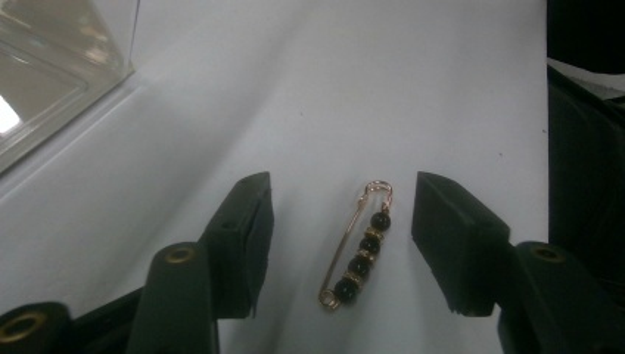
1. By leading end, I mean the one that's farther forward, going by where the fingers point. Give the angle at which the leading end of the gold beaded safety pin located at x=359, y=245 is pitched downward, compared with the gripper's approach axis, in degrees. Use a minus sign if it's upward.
-36
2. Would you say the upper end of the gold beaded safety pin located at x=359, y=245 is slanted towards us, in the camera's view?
no
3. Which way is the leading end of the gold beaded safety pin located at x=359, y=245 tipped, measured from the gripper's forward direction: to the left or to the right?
right
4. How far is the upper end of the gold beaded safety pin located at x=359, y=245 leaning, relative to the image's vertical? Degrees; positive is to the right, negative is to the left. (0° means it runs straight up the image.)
23
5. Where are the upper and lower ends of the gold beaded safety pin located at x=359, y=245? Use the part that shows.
x=386, y=182 and x=332, y=311
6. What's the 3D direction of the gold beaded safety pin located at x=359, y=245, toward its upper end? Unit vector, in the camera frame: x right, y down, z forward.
x=0.43, y=-0.72, z=0.54
